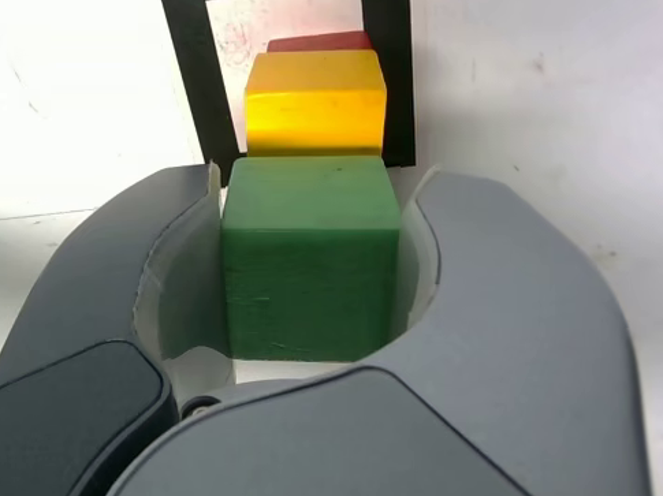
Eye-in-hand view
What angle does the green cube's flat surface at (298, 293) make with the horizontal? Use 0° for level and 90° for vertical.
10°.

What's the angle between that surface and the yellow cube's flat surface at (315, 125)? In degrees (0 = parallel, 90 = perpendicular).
5°.

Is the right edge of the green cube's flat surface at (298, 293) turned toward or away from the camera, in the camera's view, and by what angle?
Toward by 4°.

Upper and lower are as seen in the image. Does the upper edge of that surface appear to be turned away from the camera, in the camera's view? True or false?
False.

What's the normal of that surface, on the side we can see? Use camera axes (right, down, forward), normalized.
[0.00, 0.46, -0.89]

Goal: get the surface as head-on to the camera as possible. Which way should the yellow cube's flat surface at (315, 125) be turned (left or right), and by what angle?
Turn it right by 1°.

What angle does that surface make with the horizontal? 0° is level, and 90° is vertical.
5°.

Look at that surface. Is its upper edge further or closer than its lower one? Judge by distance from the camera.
Closer.

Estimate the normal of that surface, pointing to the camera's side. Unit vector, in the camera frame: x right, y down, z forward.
[0.00, 0.54, -0.84]

